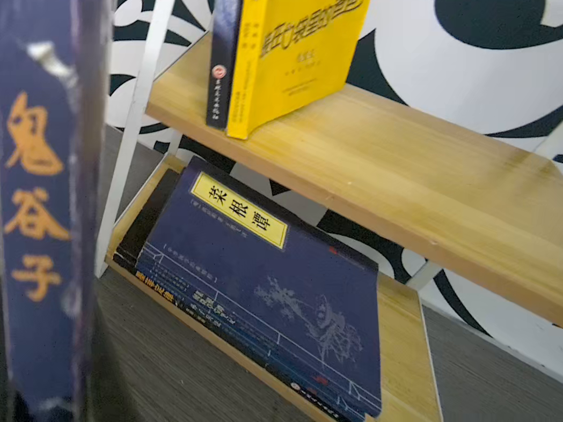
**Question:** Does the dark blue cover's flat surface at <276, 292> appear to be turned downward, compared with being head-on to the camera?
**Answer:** no

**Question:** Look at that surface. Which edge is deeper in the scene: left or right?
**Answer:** right

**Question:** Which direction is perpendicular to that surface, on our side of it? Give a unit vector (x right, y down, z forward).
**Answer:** x=0.47, y=-0.60, z=-0.65

